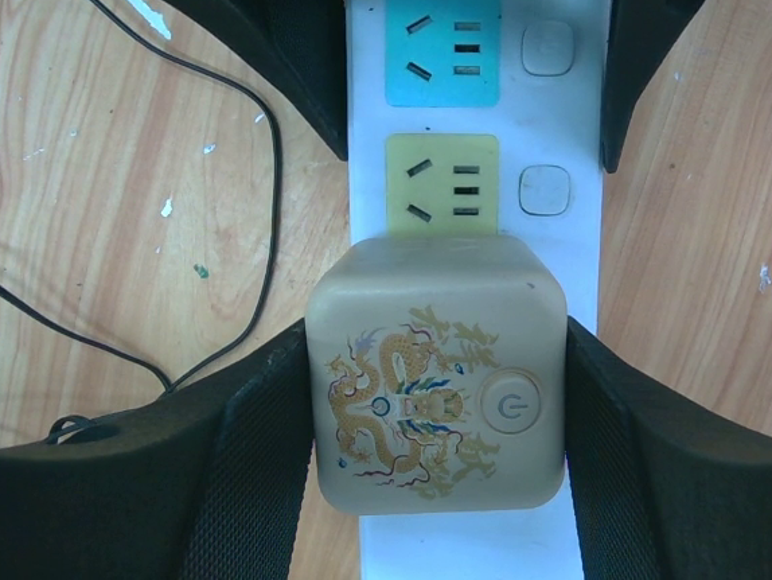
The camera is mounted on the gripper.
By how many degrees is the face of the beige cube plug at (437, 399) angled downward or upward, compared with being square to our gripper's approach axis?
up by 43°

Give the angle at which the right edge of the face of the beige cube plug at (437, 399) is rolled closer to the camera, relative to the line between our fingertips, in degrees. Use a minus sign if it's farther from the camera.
-3

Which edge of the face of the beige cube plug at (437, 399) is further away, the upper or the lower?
lower

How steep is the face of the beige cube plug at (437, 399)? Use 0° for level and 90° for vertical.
3°

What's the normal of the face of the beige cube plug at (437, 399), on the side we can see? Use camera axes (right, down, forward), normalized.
x=-0.08, y=0.17, z=-0.98

